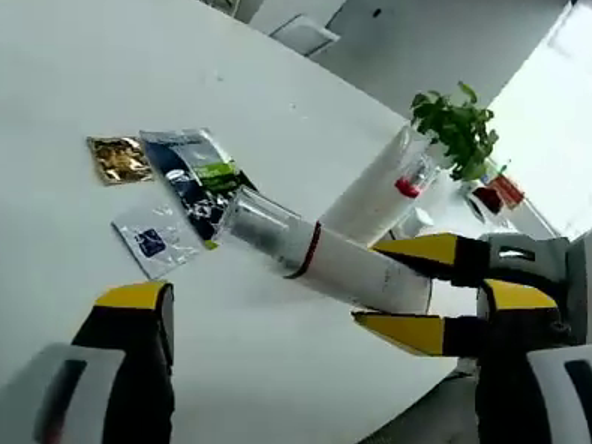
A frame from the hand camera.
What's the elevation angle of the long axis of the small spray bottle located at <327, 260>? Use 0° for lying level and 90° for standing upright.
0°
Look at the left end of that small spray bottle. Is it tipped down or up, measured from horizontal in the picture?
up
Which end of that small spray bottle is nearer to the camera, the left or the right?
the left end
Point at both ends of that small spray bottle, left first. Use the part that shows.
<229, 206> and <429, 306>
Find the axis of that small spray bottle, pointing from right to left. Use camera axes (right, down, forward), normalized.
(-0.83, -0.47, -0.30)
